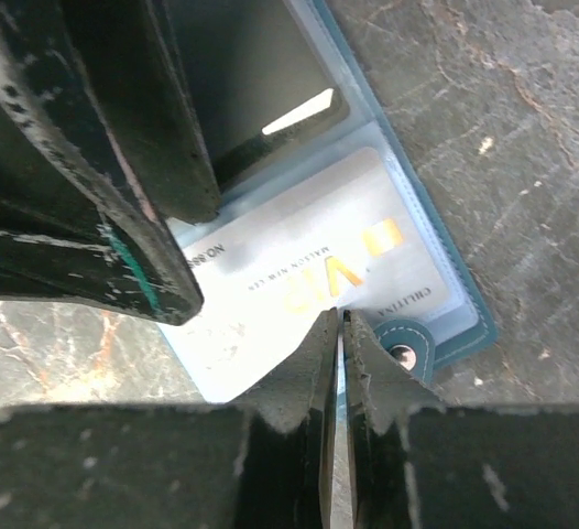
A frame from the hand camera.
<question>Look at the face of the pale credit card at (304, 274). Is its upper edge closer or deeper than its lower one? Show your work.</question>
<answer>Normal (right, down, forward): x=-0.20, y=0.18, z=-0.96
Result: Closer</answer>
